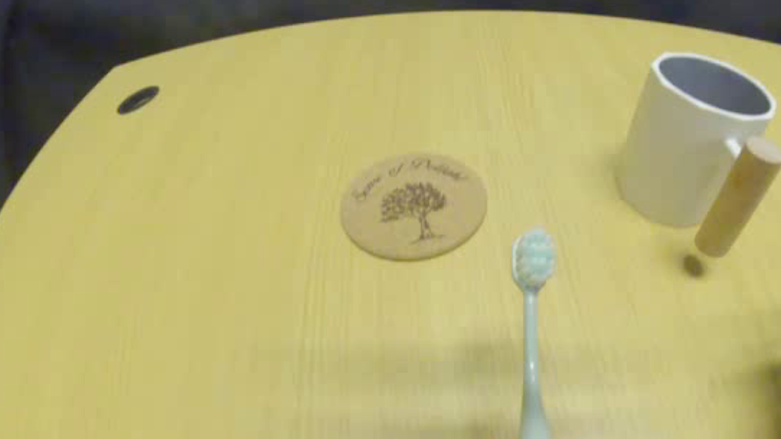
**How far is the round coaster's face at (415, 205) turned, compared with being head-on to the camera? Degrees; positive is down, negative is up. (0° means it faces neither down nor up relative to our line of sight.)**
-44

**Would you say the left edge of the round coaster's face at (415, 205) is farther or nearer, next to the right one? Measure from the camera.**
Farther.

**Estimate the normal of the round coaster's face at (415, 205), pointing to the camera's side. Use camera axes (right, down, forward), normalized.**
[-0.15, -0.67, -0.73]

